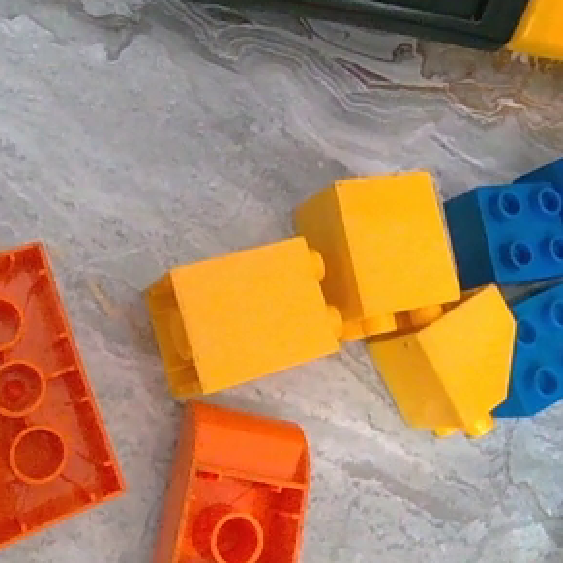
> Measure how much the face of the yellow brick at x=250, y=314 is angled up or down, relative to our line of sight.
9 deg up
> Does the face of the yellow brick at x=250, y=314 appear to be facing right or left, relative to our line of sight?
Right
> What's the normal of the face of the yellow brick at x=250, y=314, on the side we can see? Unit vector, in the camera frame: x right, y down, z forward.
(0.35, -0.19, -0.92)
